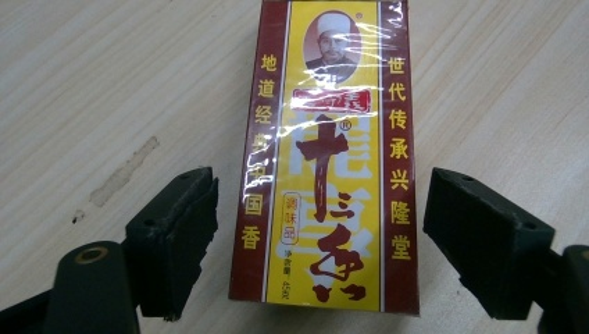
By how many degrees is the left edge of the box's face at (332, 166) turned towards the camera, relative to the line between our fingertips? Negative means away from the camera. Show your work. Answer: Normal (right, down, forward): [-0.06, -0.26, -0.96]
Line between the fingertips: [1.00, 0.00, 0.00]
Result: -3
